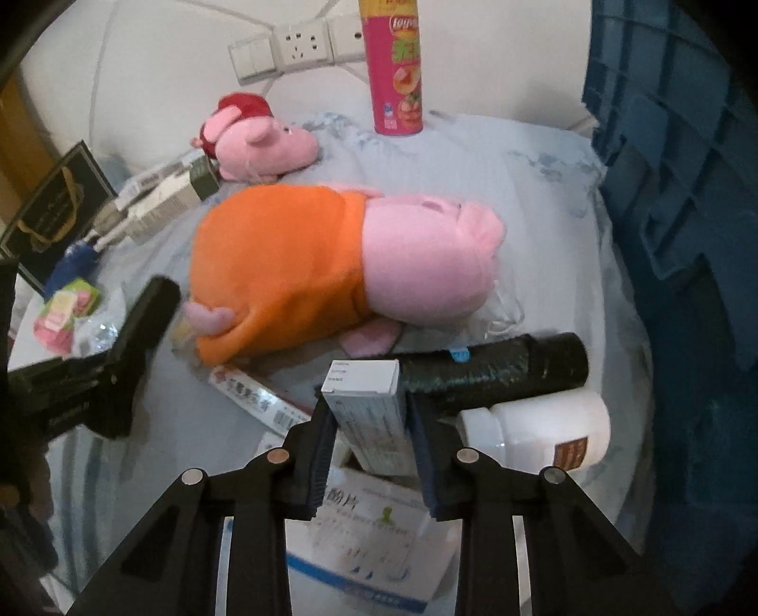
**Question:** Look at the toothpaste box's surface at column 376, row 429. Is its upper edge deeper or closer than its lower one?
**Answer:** closer

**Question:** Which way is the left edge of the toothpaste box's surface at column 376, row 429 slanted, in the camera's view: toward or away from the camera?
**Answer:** away from the camera

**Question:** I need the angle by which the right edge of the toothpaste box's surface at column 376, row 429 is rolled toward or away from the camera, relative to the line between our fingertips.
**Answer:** 6° toward the camera

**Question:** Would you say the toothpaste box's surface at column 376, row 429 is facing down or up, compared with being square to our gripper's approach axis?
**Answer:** down

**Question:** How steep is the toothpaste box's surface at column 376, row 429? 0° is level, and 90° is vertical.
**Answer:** 63°

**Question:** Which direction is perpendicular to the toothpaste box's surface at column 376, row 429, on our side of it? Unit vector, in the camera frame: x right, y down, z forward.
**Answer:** x=-0.09, y=0.53, z=-0.84

